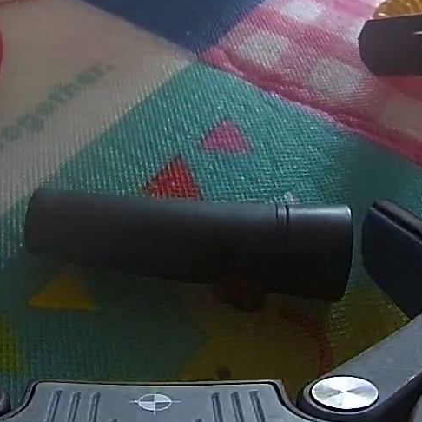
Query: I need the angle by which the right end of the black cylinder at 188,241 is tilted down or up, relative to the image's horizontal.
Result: Down by 6°.
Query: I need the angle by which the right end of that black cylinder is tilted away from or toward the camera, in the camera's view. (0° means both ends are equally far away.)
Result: Toward by 13°.
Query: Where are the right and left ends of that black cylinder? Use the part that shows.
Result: 352,255 and 24,219
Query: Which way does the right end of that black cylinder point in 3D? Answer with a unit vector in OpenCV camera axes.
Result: x=0.98, y=0.09, z=-0.19
